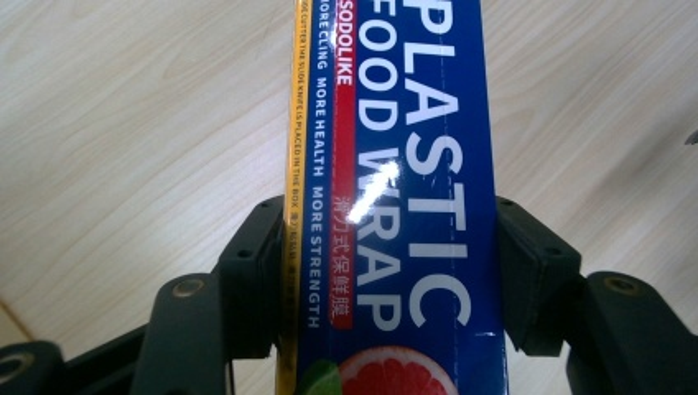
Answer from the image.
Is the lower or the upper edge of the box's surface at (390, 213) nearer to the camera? lower
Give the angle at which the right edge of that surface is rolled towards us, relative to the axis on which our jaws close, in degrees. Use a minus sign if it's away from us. -3
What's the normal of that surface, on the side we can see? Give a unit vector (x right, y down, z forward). [0.05, -0.24, -0.97]
